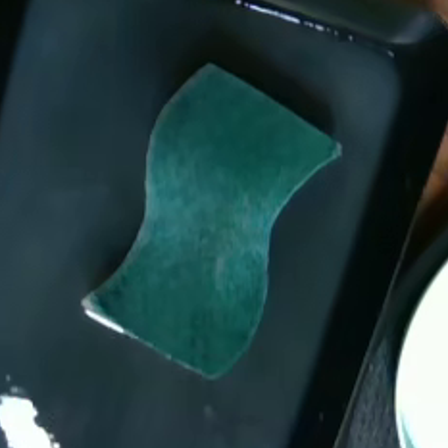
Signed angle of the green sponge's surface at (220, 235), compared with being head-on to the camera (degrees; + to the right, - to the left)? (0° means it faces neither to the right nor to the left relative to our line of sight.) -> 6
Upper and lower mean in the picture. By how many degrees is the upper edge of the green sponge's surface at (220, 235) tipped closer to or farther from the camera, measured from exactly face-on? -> Closer by 6°
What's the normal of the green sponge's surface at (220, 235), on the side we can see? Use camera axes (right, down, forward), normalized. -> x=0.11, y=0.09, z=-0.99
